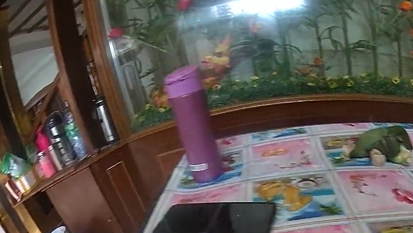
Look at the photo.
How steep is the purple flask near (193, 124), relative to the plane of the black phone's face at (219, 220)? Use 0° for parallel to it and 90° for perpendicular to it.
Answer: 87°
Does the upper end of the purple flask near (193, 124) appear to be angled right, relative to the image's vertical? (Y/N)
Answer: N
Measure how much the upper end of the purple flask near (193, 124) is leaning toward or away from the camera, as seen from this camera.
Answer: toward the camera by 12°
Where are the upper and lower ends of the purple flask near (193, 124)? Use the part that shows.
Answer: (179, 68) and (209, 181)
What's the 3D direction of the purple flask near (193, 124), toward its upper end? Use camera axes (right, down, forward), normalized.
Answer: [-0.25, -0.95, -0.18]
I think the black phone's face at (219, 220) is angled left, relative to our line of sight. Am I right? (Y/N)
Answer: Y
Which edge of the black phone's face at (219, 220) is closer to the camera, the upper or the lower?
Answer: the lower edge
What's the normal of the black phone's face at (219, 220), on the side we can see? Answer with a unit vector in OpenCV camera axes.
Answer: [-0.21, -0.95, -0.21]
